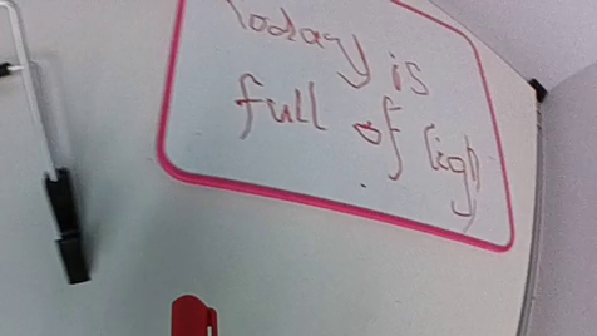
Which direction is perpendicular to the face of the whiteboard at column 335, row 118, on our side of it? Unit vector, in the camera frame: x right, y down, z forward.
x=0.40, y=-0.42, z=-0.82

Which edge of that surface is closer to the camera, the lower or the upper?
Lower.

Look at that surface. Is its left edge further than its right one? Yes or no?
No.

